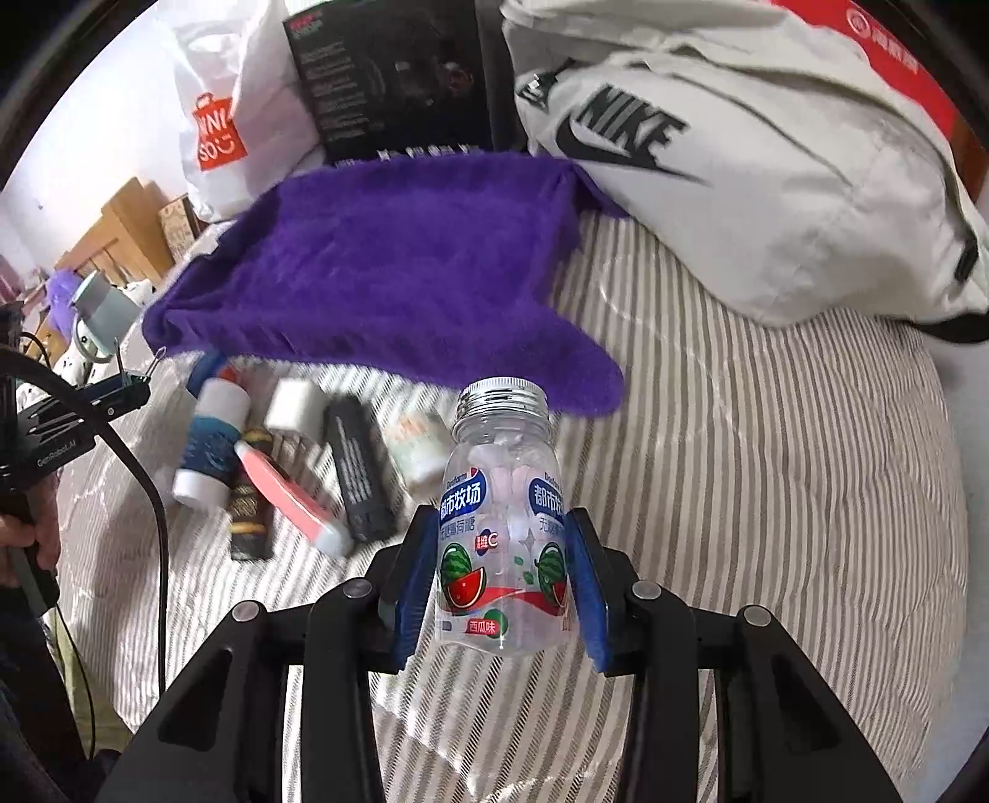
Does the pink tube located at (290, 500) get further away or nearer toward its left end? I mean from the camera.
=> Further away
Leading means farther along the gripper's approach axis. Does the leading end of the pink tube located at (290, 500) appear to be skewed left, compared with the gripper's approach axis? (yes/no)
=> Yes
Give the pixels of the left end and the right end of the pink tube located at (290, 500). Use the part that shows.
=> (235, 444) and (349, 552)
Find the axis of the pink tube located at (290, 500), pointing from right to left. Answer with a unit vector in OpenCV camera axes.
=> x=-0.84, y=-0.48, z=0.25
